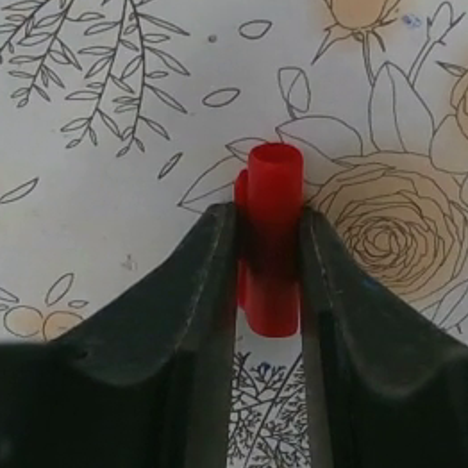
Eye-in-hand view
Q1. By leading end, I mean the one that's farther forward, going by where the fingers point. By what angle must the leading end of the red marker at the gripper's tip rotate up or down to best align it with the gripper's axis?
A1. turn it 57° down

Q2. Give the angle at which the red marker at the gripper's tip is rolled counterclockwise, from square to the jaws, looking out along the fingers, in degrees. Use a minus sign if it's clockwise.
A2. -1

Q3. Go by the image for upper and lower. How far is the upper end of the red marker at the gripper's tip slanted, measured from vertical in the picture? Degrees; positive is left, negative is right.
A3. -1

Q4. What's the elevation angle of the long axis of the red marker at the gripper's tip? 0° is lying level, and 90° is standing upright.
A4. 8°

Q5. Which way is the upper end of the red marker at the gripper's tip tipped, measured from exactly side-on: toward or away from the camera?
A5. toward

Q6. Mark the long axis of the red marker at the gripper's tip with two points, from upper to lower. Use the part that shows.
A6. (x=272, y=143) and (x=267, y=336)

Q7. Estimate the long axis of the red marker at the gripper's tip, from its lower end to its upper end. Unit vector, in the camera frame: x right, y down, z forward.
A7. (0.00, -0.91, -0.42)

